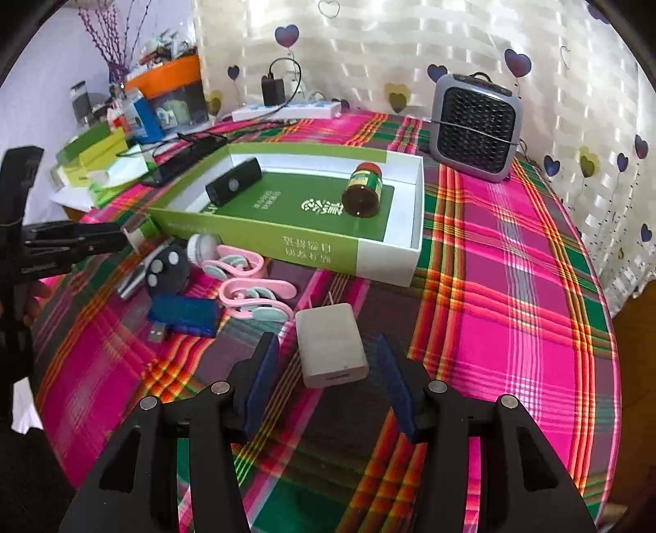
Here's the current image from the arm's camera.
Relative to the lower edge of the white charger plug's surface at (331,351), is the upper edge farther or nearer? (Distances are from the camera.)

Farther

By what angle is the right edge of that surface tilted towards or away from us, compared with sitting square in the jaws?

Towards by 3 deg

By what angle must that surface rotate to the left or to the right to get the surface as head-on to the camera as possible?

Turn it right by 2 deg

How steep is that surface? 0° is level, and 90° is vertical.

3 deg

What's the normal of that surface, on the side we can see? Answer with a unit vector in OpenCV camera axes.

[-0.05, -0.63, -0.77]

